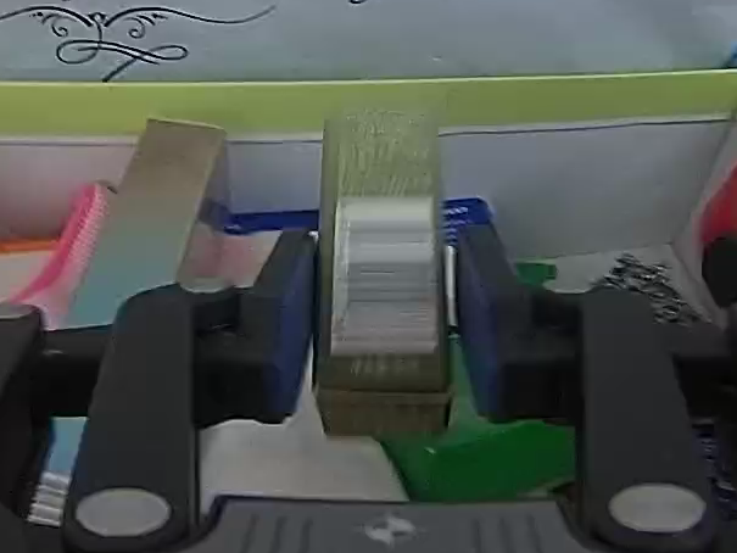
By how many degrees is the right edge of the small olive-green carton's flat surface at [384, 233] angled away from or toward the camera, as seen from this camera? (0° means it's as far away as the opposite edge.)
Toward by 2°.
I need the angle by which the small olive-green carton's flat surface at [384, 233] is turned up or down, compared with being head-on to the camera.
Up by 32°.
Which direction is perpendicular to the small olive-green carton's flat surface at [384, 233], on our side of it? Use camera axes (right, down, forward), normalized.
[-0.04, -0.49, -0.87]
